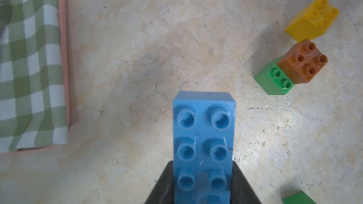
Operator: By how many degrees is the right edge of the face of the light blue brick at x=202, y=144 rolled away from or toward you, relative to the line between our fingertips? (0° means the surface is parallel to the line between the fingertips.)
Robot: 0 degrees.
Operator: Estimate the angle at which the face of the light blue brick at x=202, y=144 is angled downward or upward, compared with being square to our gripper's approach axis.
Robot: 21 degrees up.
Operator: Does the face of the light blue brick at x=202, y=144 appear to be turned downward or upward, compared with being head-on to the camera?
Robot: Down.
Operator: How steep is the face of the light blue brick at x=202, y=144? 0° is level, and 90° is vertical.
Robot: 10 degrees.
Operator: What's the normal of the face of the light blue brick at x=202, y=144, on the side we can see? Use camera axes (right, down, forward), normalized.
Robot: [-0.10, 0.23, -0.97]
